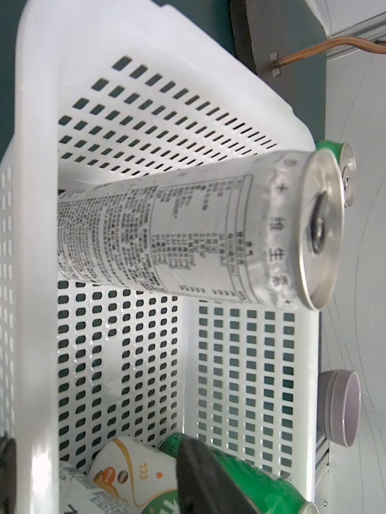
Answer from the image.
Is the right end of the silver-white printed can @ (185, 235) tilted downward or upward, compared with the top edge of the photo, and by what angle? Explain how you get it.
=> Ends: right (343, 231); left (57, 237)
Result: 1 degree up
